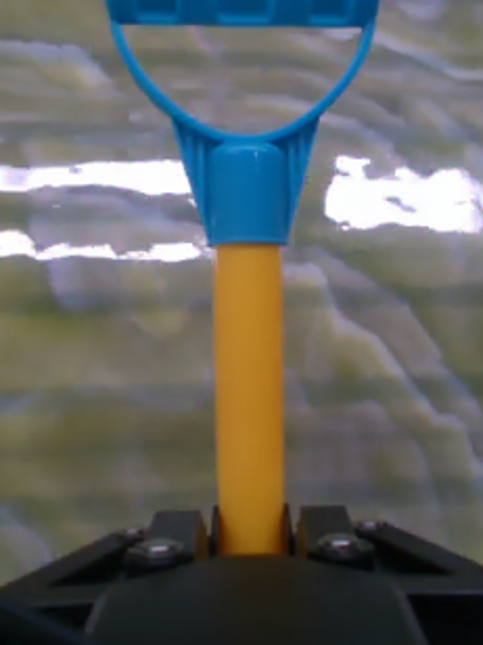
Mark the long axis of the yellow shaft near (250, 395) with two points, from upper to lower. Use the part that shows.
(246, 245) and (255, 554)
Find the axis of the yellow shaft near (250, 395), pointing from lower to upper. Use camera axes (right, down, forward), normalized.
[-0.03, -1.00, 0.01]
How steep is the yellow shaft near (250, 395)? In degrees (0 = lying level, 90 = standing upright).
21°.
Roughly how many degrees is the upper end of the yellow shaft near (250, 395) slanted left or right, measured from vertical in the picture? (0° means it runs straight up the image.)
2° left.
